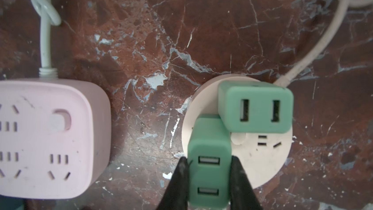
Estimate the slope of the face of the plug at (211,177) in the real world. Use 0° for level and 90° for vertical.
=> 3 degrees
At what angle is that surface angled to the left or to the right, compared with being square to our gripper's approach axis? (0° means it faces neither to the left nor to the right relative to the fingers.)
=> 1 degree left
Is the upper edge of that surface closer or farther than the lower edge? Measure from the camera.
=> Closer
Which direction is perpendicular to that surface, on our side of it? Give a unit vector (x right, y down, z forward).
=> (-0.13, 0.22, -0.97)
